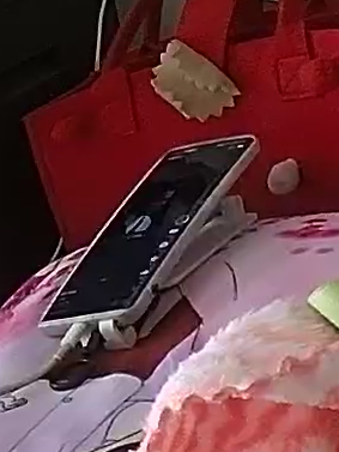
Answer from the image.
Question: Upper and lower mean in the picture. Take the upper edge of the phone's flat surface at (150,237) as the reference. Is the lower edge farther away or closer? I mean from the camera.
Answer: closer

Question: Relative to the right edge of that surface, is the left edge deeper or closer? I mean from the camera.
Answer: deeper

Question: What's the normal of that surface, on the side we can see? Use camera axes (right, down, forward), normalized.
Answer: x=-0.43, y=-0.76, z=-0.48

